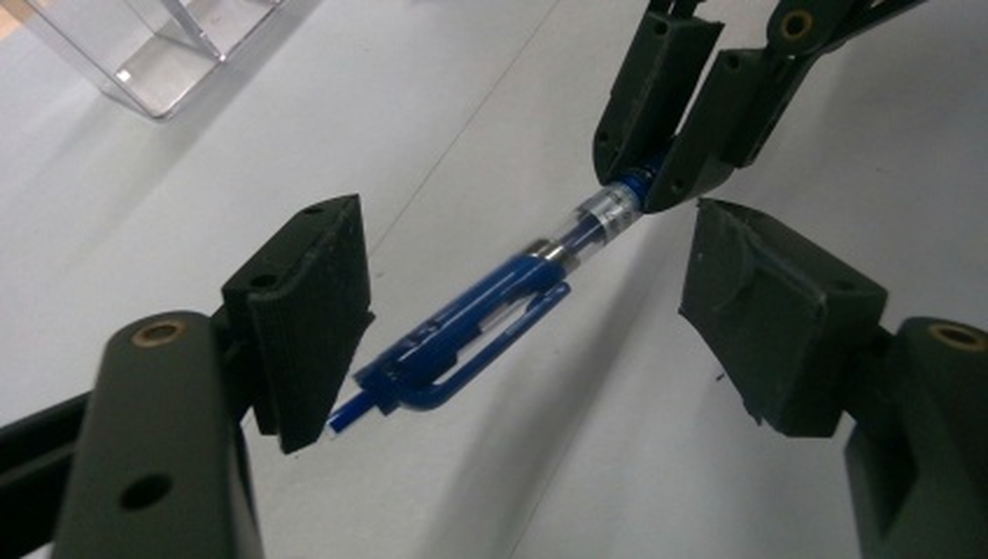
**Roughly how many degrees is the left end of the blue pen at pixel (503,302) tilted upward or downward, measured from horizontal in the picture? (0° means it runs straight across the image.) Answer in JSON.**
{"direction": "down", "degrees": 39}

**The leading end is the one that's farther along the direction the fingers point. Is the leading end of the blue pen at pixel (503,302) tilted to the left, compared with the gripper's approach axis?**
No.

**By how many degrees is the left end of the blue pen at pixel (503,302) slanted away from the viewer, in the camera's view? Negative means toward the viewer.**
-19

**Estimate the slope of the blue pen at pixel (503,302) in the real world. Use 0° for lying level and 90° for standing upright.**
7°.

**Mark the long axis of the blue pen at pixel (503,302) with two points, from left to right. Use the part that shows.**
(337,437) and (667,168)

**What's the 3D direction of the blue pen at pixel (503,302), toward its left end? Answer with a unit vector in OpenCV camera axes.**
x=-0.75, y=0.60, z=-0.29

